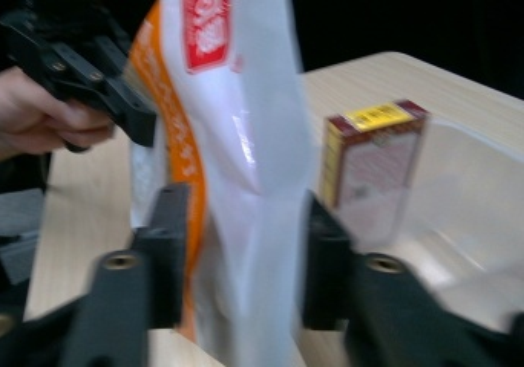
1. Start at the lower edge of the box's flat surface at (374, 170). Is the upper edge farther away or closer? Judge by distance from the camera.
Closer.
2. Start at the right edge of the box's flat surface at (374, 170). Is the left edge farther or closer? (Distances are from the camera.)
Closer.
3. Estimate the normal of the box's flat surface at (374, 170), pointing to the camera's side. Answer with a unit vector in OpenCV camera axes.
x=0.30, y=0.57, z=-0.76
